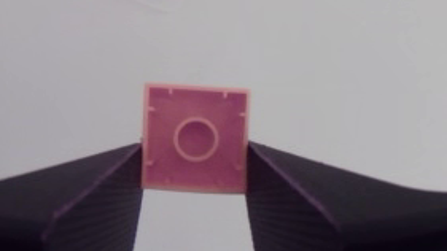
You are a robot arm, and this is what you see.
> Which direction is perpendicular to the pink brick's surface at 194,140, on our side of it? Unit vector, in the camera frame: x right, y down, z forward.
x=0.04, y=0.03, z=-1.00
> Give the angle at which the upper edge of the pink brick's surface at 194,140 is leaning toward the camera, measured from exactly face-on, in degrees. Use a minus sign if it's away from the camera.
4
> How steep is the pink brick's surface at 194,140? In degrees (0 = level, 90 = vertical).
26 degrees
